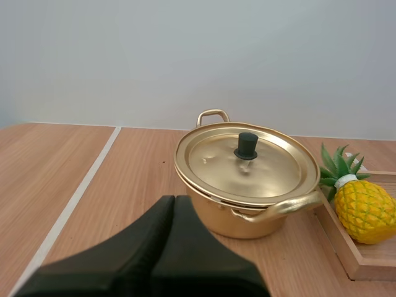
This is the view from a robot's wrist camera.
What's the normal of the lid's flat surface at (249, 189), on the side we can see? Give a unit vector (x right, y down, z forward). [0.05, -0.85, -0.53]
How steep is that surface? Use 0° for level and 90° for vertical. 0 degrees
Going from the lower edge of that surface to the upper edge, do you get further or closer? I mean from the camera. further
